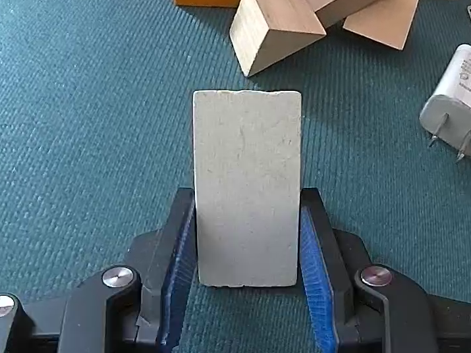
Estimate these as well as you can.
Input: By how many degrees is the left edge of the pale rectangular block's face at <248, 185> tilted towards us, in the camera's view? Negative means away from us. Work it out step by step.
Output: Normal (right, down, forward): (-0.04, 0.24, -0.97)
Result: 0
